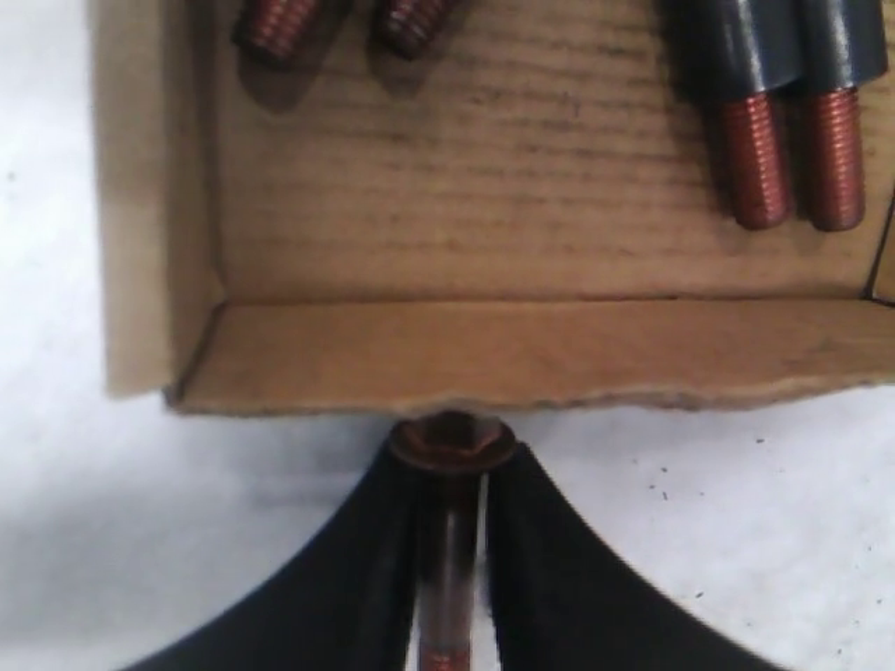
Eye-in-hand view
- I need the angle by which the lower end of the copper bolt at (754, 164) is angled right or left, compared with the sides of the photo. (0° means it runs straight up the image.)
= 7° right
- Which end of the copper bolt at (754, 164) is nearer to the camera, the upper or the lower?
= Upper
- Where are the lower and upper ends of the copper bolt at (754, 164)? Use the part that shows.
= (762, 228) and (746, 97)
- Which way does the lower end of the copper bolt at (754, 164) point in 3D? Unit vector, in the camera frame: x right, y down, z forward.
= [0.30, 0.84, 0.44]
